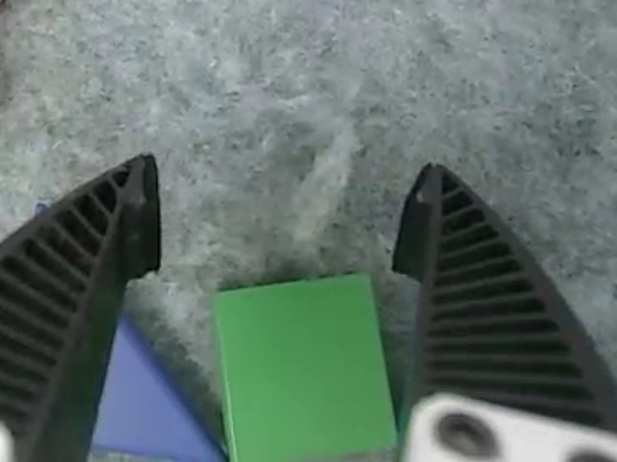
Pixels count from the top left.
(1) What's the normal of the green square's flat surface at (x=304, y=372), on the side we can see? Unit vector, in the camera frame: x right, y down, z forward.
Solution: x=0.14, y=-0.01, z=-0.99
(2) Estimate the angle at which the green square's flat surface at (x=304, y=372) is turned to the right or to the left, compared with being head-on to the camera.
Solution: right by 8°
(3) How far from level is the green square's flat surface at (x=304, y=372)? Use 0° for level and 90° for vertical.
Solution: 1°
